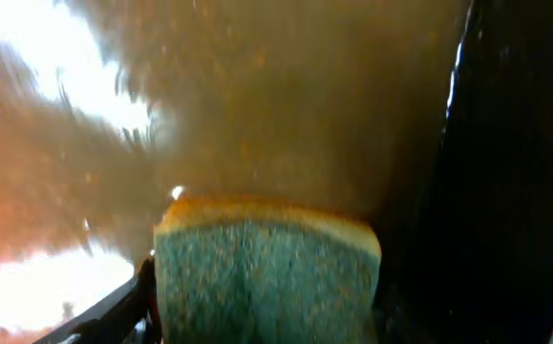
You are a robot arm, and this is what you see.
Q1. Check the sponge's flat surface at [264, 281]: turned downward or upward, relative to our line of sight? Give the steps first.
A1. Normal (right, down, forward): x=0.07, y=0.14, z=-0.99
Result: Down.

